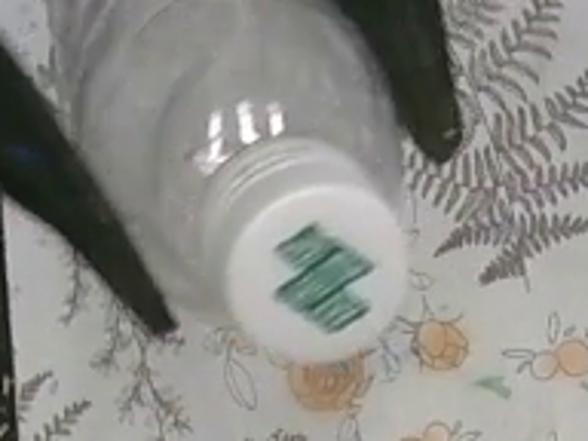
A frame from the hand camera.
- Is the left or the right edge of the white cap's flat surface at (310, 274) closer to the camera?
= The left edge.
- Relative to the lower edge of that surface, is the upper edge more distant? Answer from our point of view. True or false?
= False.
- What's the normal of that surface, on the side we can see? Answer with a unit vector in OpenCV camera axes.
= (0.18, 0.30, -0.93)
